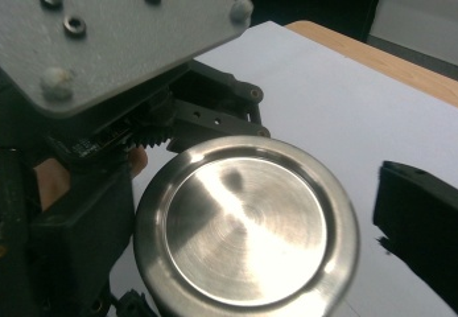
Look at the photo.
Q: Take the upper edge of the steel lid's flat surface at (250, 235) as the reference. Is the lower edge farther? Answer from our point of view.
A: No.
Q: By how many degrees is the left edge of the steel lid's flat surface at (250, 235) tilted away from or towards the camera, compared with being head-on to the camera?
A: 4° towards.
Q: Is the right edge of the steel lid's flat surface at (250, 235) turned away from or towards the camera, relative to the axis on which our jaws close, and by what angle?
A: 0°.
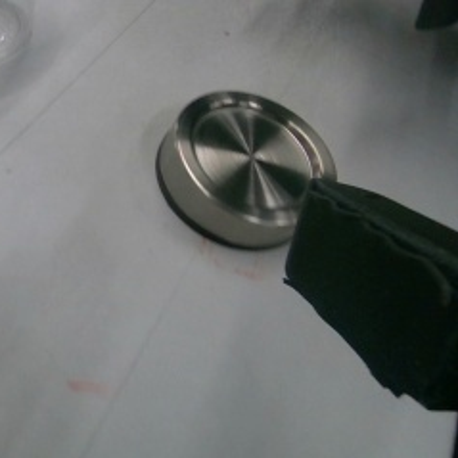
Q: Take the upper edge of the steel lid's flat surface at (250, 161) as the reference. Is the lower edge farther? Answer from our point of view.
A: No.
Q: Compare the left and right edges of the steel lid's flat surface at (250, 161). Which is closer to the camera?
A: Left.
